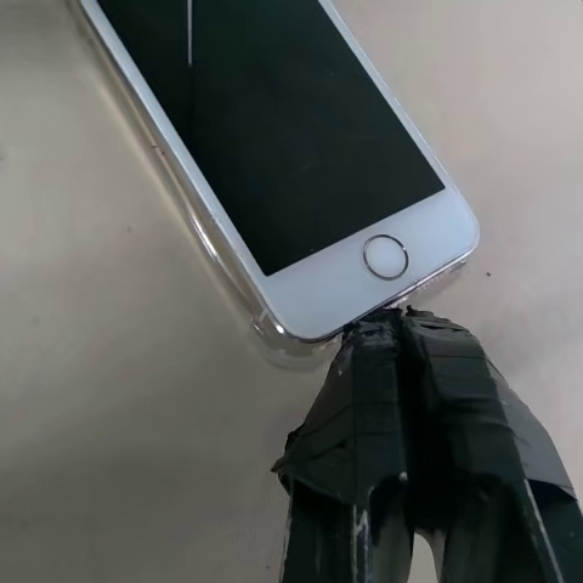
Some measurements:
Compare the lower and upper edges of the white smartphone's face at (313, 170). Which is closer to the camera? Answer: The lower edge.
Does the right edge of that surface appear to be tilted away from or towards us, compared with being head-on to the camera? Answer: Away.
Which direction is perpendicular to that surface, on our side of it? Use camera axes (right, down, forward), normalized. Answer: [0.23, -0.27, -0.94]
